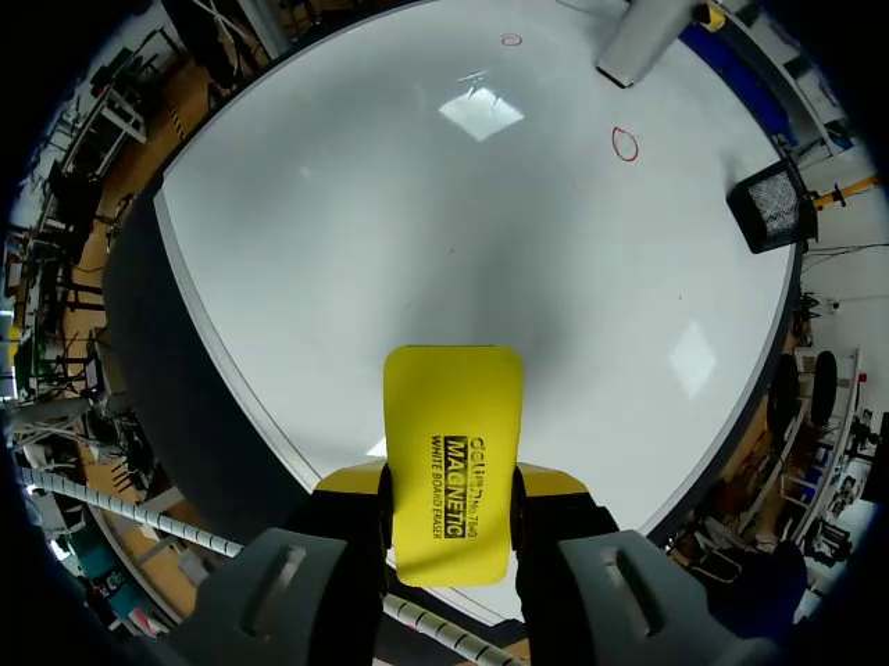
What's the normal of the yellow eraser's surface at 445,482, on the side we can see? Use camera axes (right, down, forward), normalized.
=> x=-0.03, y=-0.06, z=-1.00
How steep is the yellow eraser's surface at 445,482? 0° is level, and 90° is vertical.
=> 3 degrees
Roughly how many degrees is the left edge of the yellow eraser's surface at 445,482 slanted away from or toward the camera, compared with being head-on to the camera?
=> 2 degrees away from the camera
